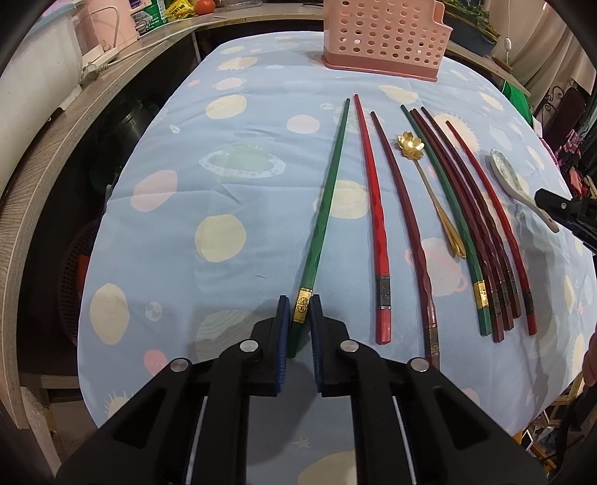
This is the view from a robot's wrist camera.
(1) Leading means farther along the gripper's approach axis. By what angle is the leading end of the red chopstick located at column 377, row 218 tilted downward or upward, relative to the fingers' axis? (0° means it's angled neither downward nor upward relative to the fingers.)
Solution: 51° up
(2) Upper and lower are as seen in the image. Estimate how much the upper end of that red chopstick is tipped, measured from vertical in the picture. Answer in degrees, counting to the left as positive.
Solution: 6
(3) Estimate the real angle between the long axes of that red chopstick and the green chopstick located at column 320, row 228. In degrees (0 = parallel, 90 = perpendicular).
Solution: 10°
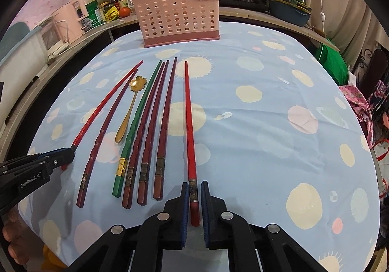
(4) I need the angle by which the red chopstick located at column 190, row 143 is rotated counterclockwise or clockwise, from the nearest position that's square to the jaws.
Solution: 6° CCW
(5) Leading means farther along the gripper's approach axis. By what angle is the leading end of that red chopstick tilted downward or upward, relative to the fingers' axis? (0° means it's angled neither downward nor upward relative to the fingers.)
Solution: 46° up
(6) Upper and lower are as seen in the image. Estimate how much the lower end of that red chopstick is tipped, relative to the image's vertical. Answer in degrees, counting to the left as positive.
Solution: -4
